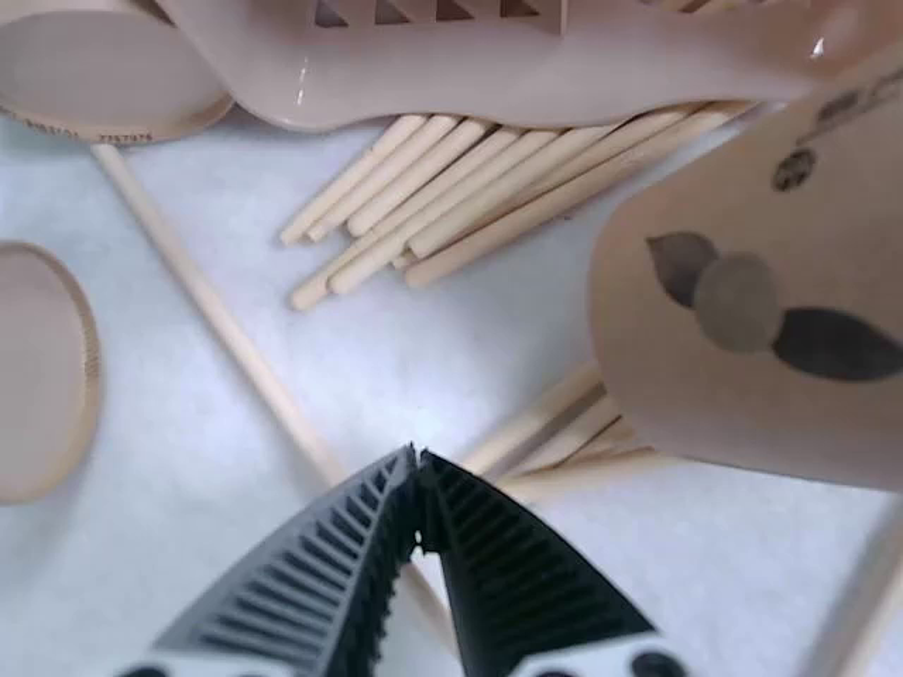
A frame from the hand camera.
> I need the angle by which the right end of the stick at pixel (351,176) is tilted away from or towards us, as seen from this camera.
3 deg away
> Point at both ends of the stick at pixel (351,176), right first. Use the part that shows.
(421,111) and (281,240)
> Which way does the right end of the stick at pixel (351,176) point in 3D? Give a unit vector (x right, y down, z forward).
[0.74, -0.68, 0.00]
